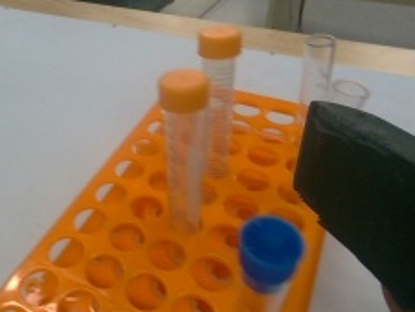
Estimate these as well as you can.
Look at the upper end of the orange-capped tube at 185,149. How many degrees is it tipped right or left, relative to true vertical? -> 2° left.
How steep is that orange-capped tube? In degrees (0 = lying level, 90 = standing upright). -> 85°.
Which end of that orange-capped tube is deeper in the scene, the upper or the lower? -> Lower.
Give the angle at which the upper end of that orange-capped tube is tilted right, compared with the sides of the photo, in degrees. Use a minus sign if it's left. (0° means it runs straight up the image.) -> 0
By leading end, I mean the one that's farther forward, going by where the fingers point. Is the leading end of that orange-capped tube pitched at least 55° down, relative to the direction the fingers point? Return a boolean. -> True
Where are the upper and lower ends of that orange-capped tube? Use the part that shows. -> 184,68 and 185,232
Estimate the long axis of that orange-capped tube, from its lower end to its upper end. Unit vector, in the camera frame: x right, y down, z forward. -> [0.03, -0.79, -0.61]
